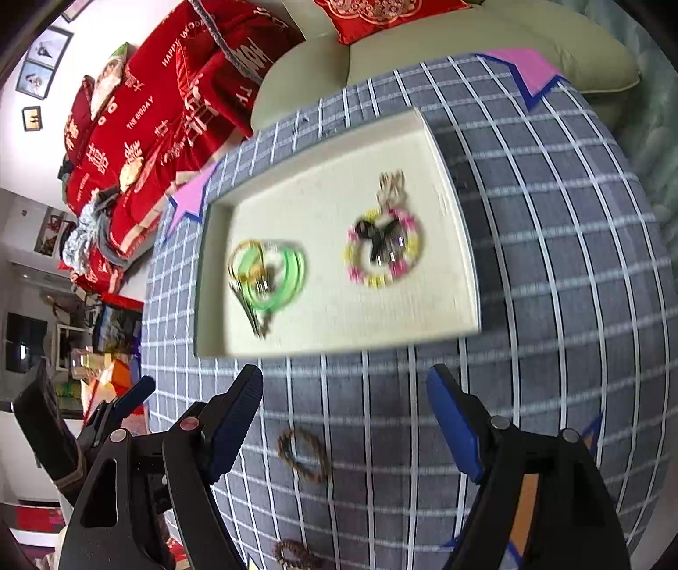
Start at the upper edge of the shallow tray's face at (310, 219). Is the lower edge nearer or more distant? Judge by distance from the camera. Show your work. Normal (right, down, forward): (-0.47, -0.23, -0.85)
Result: nearer
